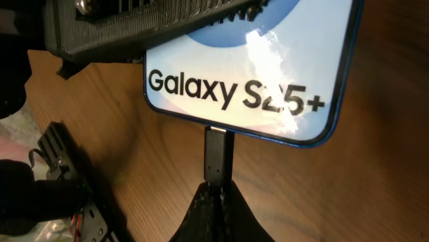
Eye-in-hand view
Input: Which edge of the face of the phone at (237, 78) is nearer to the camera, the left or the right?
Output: the right edge
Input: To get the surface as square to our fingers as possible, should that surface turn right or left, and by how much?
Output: turn it right by 26 degrees
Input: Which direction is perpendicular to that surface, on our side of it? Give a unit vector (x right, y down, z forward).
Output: (-0.43, 0.19, -0.88)
